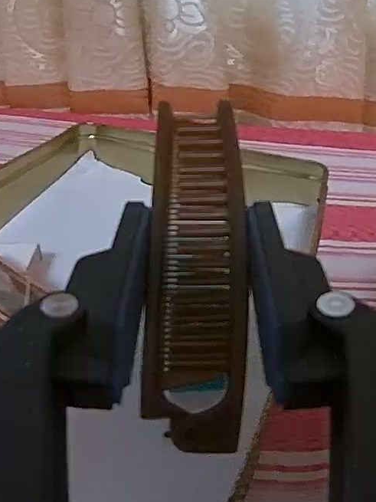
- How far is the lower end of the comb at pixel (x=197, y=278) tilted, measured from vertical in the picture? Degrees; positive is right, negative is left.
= -1
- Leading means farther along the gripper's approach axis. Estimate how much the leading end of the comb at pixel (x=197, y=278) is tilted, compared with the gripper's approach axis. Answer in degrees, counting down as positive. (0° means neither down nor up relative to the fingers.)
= -33
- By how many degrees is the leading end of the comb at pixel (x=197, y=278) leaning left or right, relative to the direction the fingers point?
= right by 2°
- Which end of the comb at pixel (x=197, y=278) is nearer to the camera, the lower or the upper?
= lower
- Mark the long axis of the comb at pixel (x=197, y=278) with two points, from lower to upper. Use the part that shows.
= (x=192, y=453) and (x=201, y=101)
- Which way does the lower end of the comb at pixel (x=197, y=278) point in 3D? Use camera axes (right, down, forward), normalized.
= [-0.03, 0.92, -0.40]
